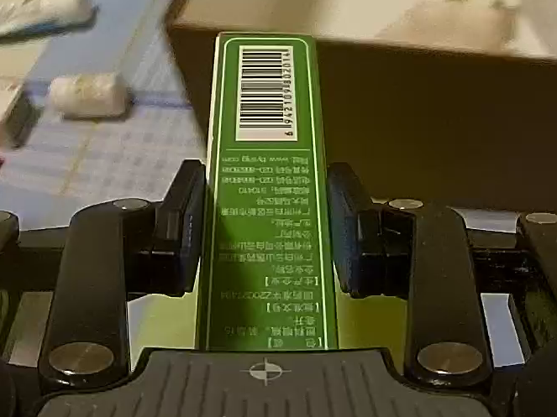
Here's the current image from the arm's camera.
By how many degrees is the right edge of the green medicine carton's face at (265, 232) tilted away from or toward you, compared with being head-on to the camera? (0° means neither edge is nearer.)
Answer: 3° toward
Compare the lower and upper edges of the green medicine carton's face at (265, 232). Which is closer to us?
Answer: lower
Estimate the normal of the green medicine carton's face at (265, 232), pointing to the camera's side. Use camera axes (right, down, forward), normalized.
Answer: x=-0.03, y=-0.55, z=-0.84
